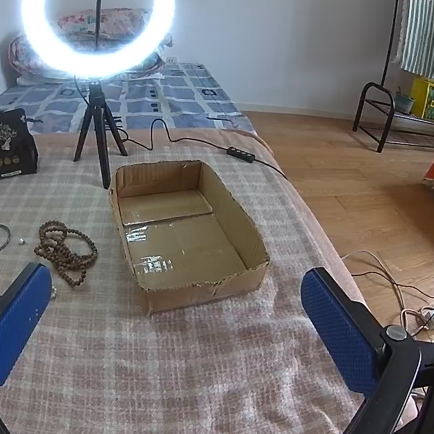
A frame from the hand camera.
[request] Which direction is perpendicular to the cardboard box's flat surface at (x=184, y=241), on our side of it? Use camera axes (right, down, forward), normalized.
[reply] x=0.12, y=-0.76, z=-0.63
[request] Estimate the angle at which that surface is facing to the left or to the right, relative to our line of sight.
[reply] 5 degrees to the right.
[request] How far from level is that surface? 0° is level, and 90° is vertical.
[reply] 1 degree.
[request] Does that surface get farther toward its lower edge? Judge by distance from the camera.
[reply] No.
